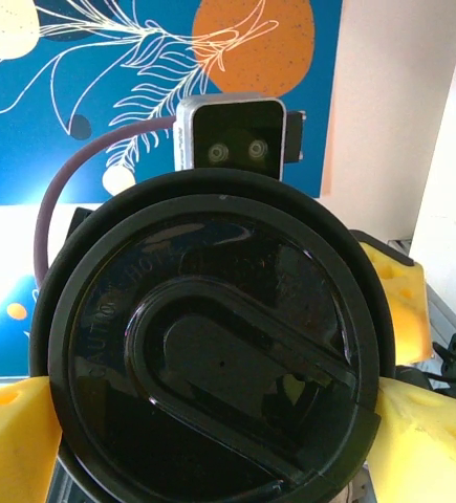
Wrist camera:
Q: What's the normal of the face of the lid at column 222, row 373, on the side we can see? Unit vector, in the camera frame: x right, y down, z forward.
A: [-0.03, -0.05, -1.00]
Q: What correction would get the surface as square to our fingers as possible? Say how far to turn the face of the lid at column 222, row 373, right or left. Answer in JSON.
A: {"turn": "right", "degrees": 5}
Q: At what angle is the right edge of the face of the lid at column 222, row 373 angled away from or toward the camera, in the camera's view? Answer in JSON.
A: {"direction": "toward", "degrees": 3}
